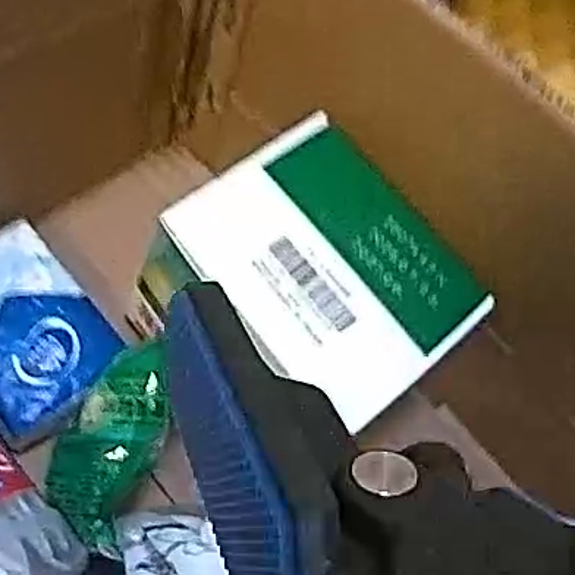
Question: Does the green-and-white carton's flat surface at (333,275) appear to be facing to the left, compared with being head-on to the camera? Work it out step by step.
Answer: Normal (right, down, forward): x=0.26, y=-0.42, z=-0.87
Result: No.

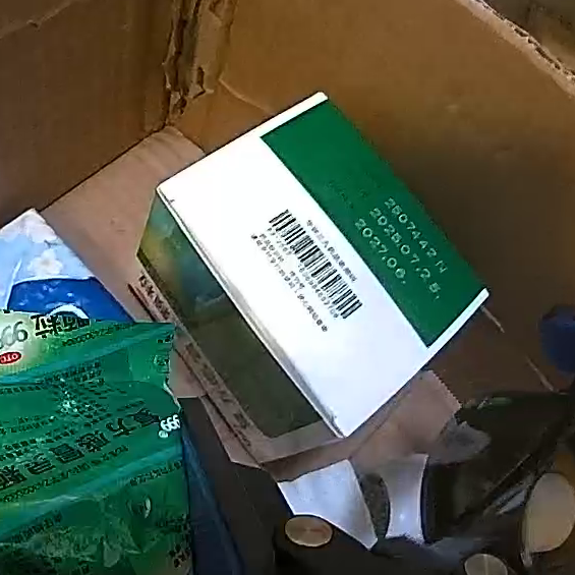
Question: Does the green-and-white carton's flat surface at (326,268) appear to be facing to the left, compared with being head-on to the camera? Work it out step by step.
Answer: Normal (right, down, forward): x=0.30, y=-0.37, z=-0.88
Result: No.

